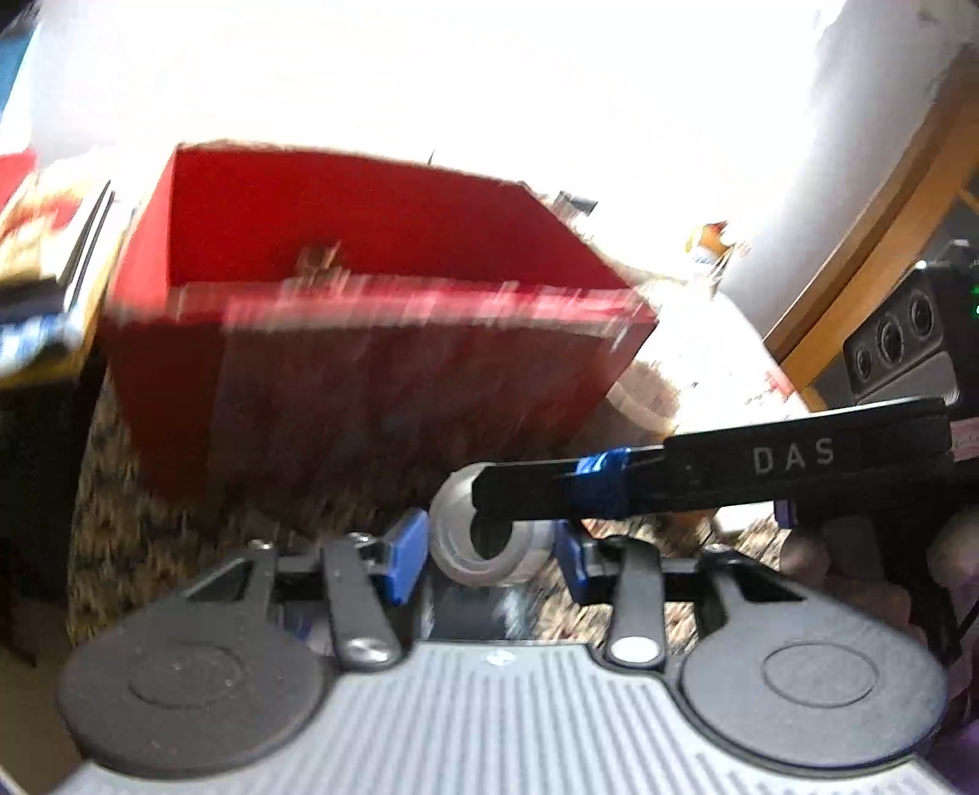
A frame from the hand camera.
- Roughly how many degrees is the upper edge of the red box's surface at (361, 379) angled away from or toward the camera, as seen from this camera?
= 49° toward
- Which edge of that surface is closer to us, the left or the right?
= left
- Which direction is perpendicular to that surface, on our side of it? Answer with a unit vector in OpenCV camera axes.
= [0.39, 0.76, -0.52]
